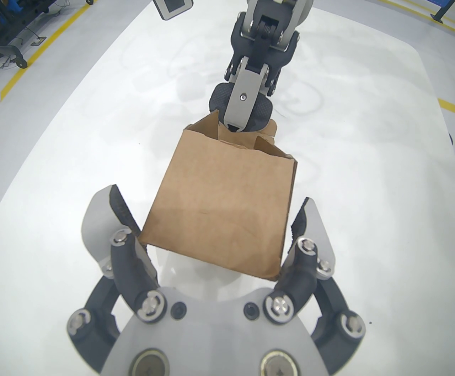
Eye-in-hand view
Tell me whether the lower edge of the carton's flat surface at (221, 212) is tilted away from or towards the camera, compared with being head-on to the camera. Towards.
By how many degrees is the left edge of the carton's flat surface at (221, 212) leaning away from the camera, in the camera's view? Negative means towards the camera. -4
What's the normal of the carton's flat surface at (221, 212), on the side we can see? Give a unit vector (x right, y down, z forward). x=0.11, y=-0.28, z=-0.95
